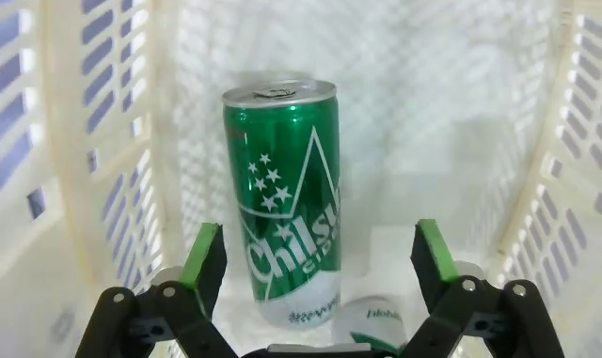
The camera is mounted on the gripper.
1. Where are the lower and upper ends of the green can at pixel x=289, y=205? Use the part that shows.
x=303, y=328 and x=276, y=81
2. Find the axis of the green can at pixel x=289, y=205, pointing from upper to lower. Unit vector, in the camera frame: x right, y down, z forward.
x=0.08, y=0.92, z=0.38
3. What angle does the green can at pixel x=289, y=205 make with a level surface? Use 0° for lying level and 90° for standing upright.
4 degrees
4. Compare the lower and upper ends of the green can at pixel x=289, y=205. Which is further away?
the lower end
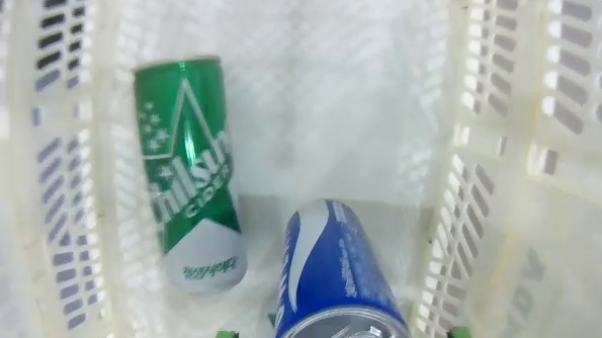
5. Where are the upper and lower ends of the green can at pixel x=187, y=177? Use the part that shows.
x=167, y=61 and x=214, y=291
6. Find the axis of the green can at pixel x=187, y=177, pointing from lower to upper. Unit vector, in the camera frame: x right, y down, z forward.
x=-0.12, y=-0.97, z=-0.22
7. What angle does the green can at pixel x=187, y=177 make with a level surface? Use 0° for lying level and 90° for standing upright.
2 degrees
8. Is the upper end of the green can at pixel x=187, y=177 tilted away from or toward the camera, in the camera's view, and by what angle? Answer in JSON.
{"direction": "toward", "degrees": 12}
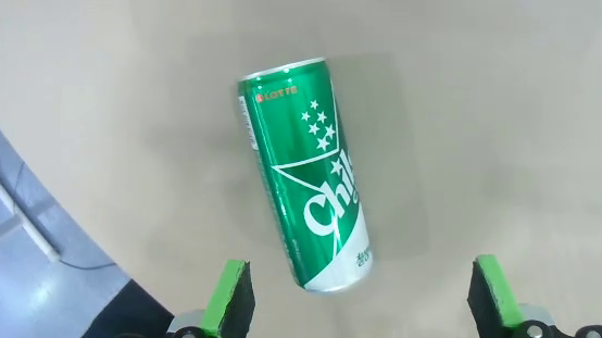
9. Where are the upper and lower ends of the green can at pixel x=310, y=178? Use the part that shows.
x=280, y=66 and x=341, y=289
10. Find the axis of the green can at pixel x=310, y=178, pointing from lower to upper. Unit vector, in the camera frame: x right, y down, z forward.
x=-0.26, y=-0.94, z=-0.24
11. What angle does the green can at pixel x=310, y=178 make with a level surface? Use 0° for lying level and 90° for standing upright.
1 degree
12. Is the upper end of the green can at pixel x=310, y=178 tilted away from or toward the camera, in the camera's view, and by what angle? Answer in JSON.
{"direction": "toward", "degrees": 17}
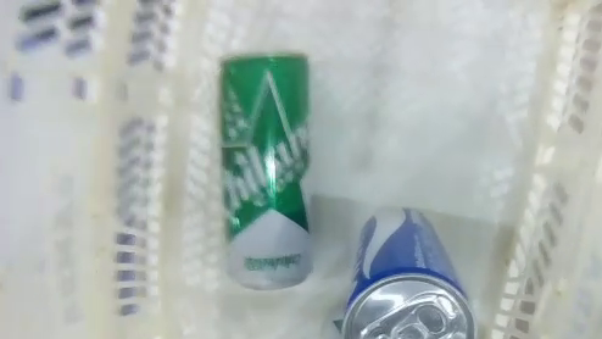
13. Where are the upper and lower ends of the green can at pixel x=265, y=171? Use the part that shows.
x=272, y=53 and x=265, y=288
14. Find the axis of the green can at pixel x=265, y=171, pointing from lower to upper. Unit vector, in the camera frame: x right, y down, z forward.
x=0.03, y=-0.99, z=-0.10
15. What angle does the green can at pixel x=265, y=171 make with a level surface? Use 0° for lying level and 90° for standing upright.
0 degrees
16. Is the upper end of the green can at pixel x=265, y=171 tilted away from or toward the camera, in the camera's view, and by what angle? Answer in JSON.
{"direction": "toward", "degrees": 6}
